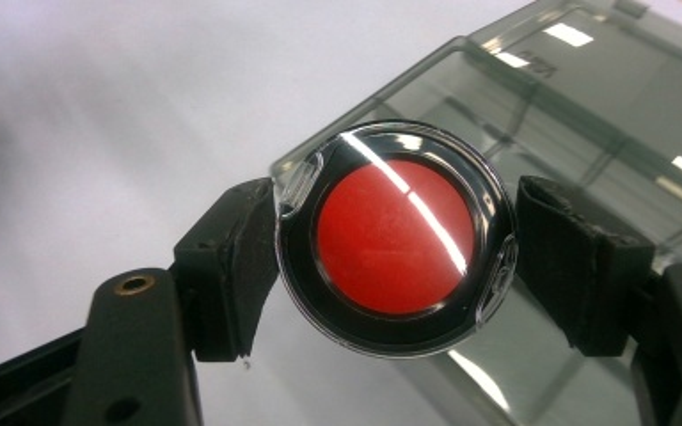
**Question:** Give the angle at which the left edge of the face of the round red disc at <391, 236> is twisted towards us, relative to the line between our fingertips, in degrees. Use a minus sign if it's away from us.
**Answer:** -4

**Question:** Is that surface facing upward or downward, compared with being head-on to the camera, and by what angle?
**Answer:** Up by 9 degrees.

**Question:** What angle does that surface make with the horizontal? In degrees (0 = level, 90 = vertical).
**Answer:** 17 degrees.

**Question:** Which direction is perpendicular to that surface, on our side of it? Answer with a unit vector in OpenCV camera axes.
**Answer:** x=-0.13, y=-0.21, z=-0.97

